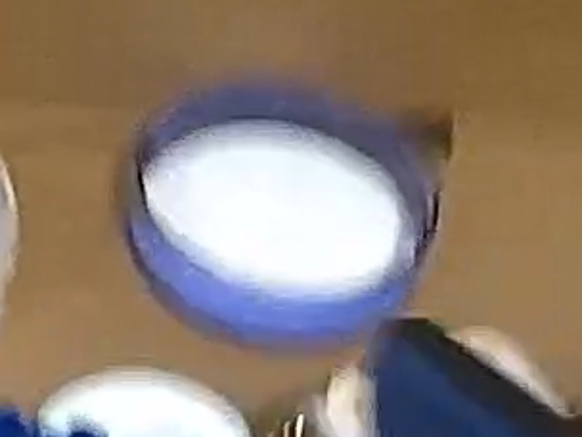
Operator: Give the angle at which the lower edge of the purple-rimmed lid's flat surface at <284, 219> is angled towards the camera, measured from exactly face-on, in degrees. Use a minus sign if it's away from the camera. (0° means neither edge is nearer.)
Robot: 48
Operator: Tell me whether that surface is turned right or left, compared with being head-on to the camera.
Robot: Right
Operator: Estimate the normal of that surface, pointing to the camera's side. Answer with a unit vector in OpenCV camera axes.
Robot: [0.18, -0.73, -0.66]
